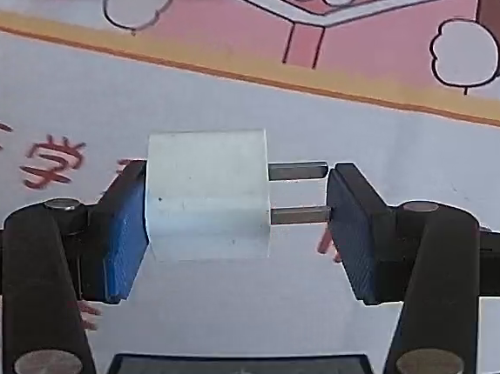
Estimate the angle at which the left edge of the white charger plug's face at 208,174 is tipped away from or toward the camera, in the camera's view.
0°.
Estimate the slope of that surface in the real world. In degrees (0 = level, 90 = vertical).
6°.
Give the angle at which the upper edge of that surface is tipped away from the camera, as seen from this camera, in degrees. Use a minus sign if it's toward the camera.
30
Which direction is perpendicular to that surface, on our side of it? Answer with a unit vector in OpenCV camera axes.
x=0.05, y=-0.49, z=-0.87
